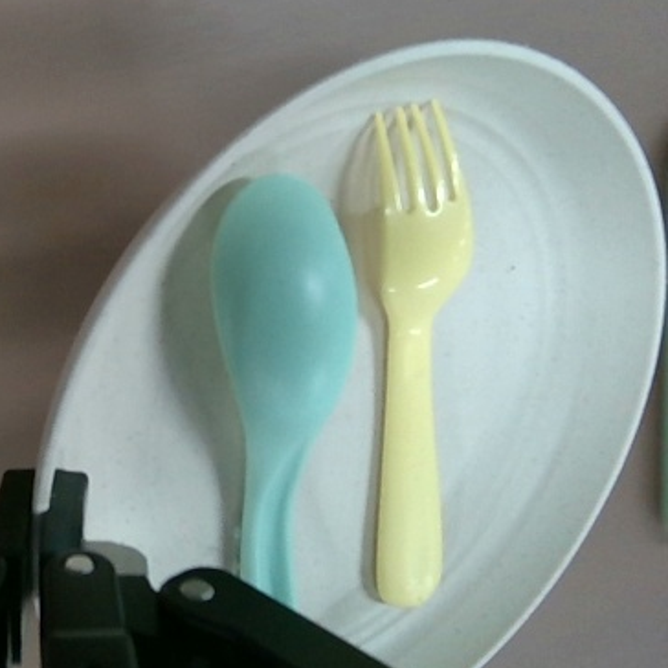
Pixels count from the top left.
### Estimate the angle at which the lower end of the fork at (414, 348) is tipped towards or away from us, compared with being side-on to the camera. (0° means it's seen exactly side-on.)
31 degrees away from us

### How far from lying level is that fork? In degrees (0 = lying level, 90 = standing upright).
6 degrees

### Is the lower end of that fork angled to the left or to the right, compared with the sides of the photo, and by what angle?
3 degrees to the left

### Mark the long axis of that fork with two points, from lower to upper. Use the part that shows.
(401, 606) and (424, 102)

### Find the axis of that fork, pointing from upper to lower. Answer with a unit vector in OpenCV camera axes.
[-0.01, 0.89, 0.46]

